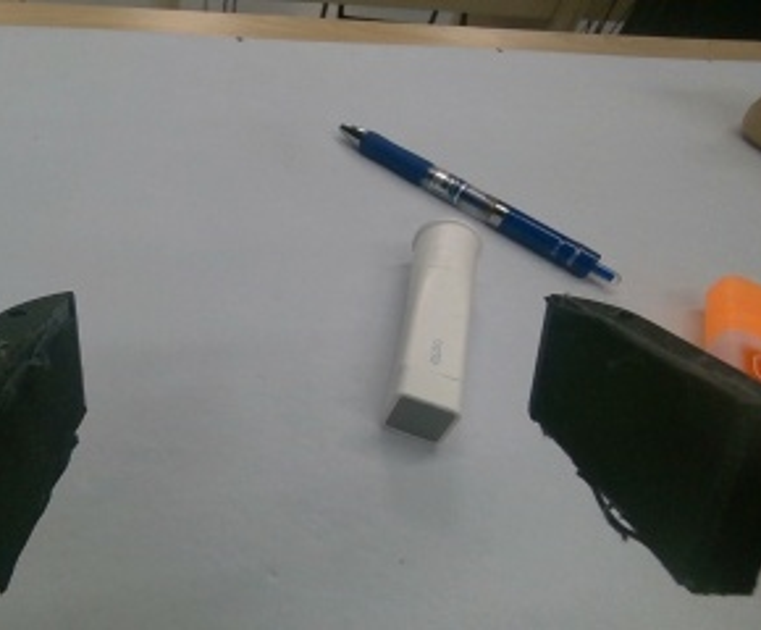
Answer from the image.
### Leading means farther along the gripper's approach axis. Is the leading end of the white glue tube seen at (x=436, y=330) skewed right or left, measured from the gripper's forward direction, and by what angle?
right by 21°

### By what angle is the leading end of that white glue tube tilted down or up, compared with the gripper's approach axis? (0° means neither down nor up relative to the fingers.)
up by 29°

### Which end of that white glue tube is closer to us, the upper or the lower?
lower

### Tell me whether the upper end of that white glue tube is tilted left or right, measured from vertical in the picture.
right

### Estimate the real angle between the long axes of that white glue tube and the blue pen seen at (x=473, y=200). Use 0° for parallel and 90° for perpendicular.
64°

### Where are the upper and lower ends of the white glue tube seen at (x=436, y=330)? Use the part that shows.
(x=451, y=221) and (x=420, y=437)

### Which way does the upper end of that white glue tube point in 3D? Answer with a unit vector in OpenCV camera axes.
x=0.16, y=-0.69, z=0.71

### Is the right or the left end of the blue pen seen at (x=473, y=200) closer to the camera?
right

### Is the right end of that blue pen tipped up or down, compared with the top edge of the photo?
down

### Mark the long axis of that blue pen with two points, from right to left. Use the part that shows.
(x=619, y=281) and (x=341, y=128)

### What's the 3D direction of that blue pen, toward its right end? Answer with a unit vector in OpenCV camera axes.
x=0.79, y=0.56, z=-0.24

